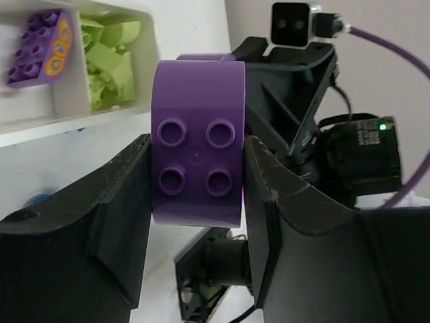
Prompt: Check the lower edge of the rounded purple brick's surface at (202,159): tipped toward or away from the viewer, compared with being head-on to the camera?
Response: away from the viewer

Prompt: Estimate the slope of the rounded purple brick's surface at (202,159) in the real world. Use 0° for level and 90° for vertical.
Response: 72°

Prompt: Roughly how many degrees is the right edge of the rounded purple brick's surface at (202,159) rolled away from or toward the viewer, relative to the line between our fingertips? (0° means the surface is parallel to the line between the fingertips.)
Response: toward the viewer by 2°

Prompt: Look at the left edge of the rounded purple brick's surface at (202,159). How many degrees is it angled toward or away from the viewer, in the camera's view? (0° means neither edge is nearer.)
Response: away from the viewer by 5°

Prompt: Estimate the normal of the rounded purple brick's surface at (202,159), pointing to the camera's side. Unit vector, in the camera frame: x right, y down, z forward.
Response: x=-0.06, y=0.16, z=-0.99

